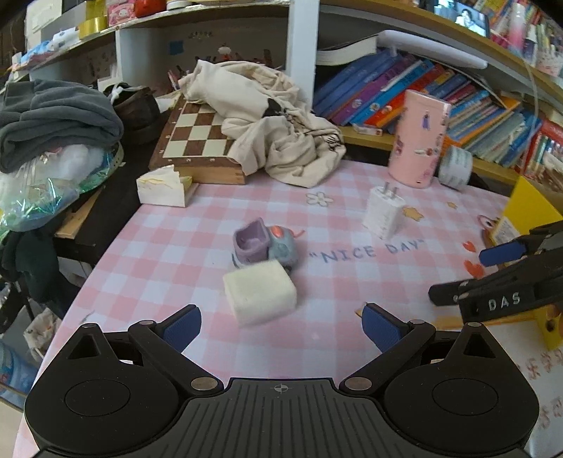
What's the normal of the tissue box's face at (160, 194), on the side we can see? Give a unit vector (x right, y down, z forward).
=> x=-0.11, y=0.47, z=-0.88
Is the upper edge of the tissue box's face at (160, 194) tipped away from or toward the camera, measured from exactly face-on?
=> Toward the camera
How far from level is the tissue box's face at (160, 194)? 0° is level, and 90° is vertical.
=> 79 degrees
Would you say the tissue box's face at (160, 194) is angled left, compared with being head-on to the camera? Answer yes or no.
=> Yes
